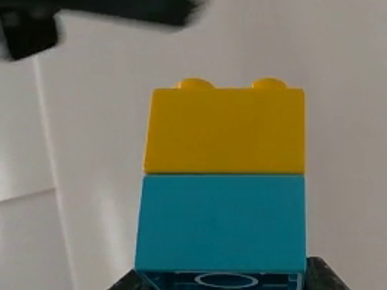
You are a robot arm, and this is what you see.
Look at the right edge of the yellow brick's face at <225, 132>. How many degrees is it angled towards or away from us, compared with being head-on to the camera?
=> 3 degrees towards
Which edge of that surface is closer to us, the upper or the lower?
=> lower
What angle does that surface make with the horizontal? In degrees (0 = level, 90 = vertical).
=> 78 degrees
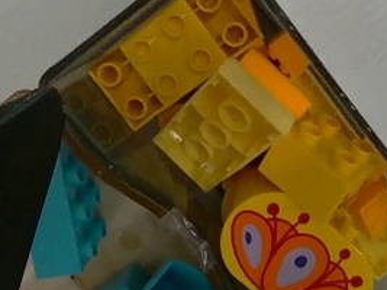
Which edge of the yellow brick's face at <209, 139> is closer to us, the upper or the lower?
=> upper
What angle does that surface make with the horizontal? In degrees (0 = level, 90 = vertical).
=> 11 degrees
